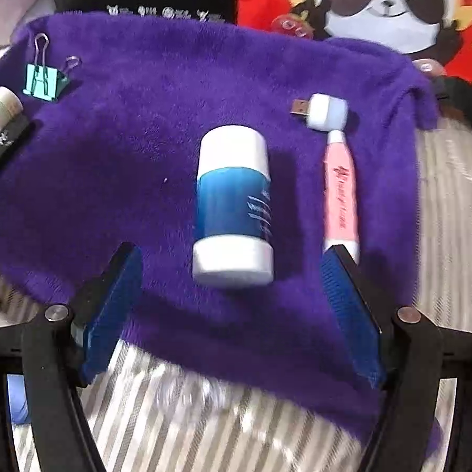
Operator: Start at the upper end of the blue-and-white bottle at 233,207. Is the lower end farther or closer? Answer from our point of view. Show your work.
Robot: Ends: lower 229,288; upper 238,125
Axis, upper to lower (right, down, forward): x=-0.05, y=0.93, z=-0.35
Result: closer
